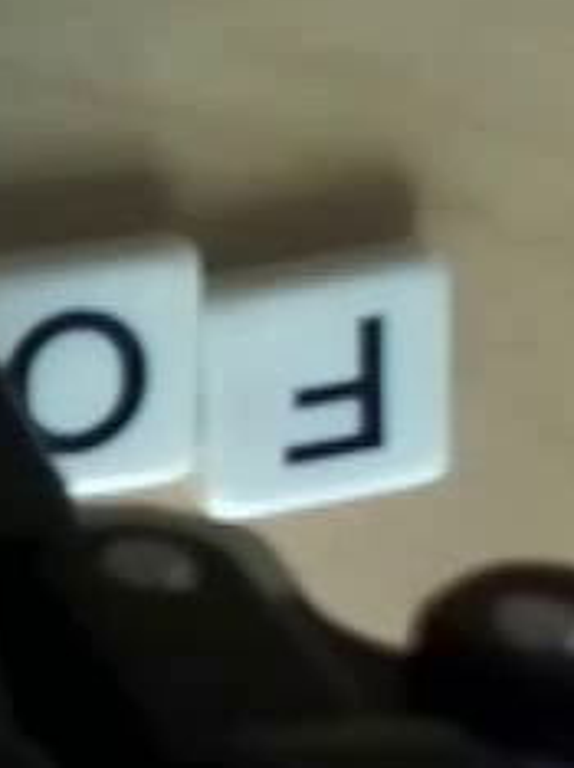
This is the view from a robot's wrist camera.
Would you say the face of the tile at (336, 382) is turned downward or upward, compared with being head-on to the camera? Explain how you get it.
Normal (right, down, forward): (0.38, 0.39, -0.84)
Result: Down.

